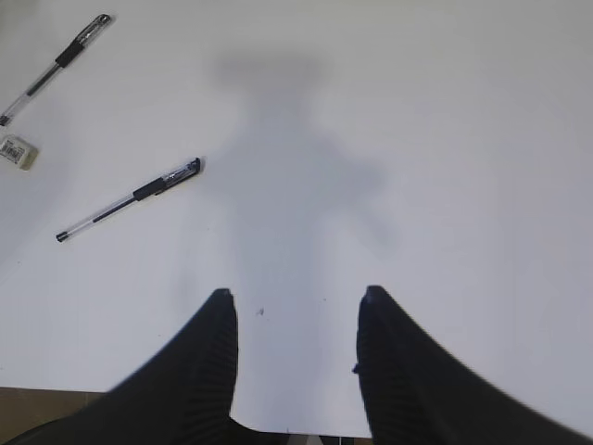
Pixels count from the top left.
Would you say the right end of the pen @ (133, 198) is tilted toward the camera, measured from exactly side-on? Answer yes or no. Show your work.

Ends: right (202, 163); left (56, 238)
Axis, left to right (right, down, forward): [0.89, -0.43, -0.14]
Result: Yes

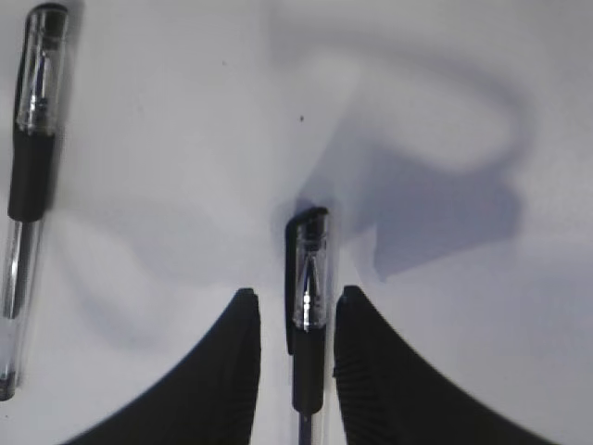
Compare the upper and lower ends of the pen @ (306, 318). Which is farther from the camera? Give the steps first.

Ends: upper (307, 208); lower (306, 444)
Axis, lower to upper (right, down, forward): [-0.01, -0.95, -0.32]
Result: The lower end

